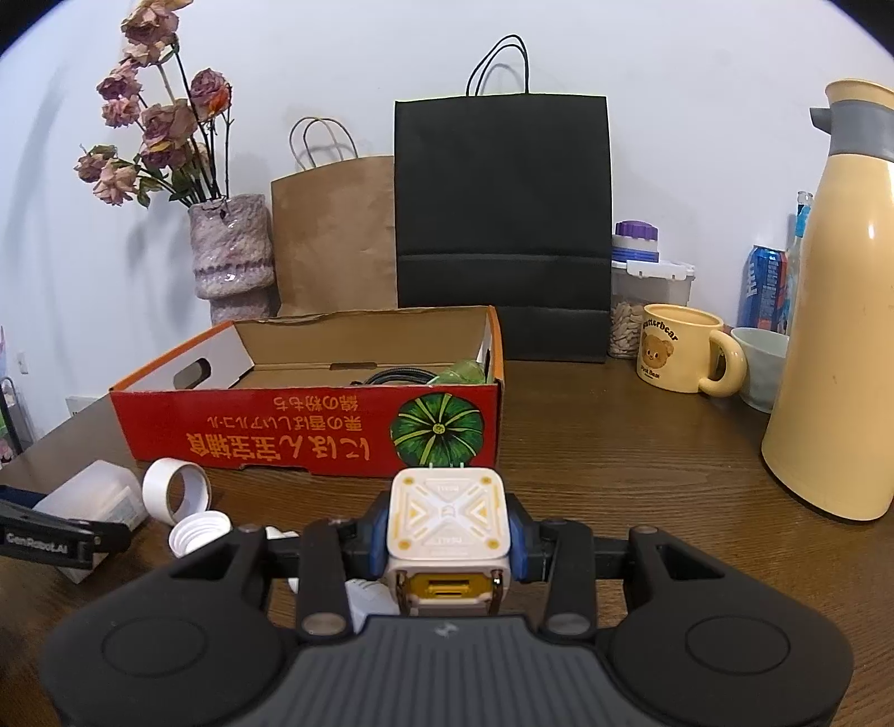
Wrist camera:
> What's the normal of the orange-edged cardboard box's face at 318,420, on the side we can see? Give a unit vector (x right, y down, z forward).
x=-0.07, y=0.38, z=-0.92
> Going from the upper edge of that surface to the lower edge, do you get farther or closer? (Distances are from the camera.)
Farther.
